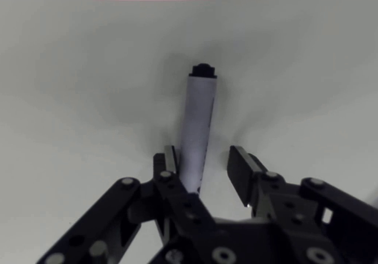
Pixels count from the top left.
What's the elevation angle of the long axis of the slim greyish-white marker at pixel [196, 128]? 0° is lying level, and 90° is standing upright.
3°
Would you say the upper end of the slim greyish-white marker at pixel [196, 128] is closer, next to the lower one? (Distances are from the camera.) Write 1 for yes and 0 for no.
1
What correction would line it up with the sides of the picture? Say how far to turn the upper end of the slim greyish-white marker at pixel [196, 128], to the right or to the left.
turn it left by 7°
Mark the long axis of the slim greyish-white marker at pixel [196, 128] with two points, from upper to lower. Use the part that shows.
[204, 63] and [188, 192]
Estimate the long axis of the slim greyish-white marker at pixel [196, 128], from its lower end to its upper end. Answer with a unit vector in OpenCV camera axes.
(0.11, -0.97, -0.23)
